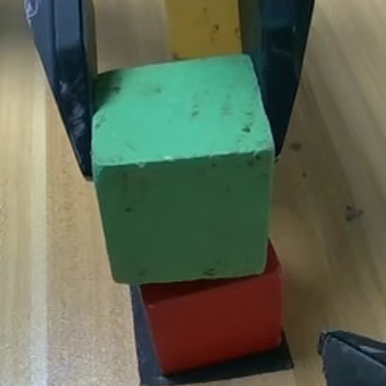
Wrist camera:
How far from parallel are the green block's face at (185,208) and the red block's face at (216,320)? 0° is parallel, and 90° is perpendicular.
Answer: 9°
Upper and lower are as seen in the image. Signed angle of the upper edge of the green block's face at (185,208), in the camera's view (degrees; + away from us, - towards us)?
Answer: -41
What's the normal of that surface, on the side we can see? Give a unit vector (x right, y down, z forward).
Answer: (0.08, 0.64, -0.76)
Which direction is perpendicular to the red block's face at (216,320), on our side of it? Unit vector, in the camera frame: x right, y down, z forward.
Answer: (0.24, 0.61, -0.76)
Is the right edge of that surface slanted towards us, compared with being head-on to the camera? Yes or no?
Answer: no
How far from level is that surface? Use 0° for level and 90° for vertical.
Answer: 86°
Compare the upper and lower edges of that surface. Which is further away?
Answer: the lower edge
